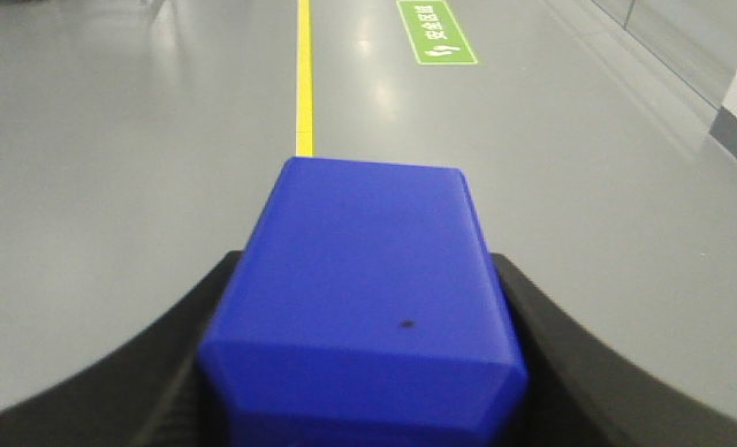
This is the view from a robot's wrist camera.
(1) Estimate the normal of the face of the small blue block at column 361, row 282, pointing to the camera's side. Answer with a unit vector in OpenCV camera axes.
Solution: x=0.05, y=-0.90, z=-0.43
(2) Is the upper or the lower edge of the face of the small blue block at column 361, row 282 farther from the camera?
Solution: Upper.
